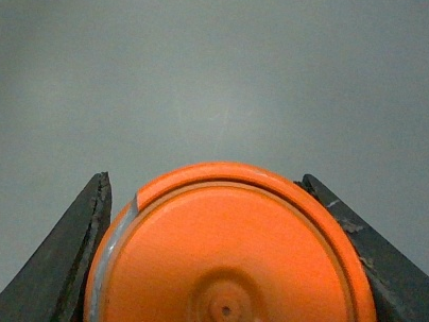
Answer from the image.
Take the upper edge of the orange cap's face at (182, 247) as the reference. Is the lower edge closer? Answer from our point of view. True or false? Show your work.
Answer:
Normal (right, down, forward): x=0.00, y=-0.36, z=-0.93
Result: True
